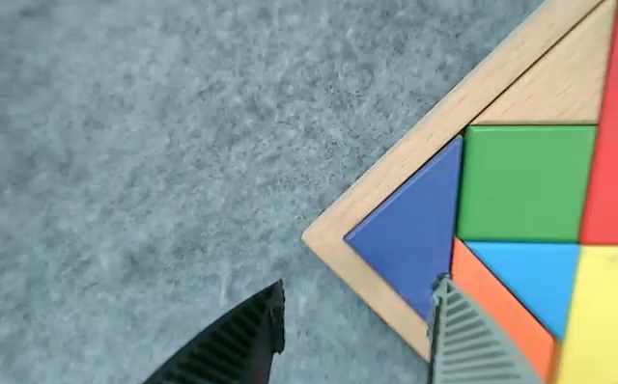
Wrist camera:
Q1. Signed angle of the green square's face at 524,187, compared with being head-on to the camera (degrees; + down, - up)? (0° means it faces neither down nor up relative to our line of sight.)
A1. 13

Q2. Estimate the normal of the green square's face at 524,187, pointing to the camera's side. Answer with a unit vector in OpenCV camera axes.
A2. x=-0.11, y=0.21, z=-0.97

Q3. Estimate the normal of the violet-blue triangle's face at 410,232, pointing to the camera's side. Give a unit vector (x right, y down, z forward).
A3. x=-0.13, y=0.21, z=-0.97

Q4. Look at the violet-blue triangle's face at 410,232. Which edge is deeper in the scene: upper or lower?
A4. the lower edge

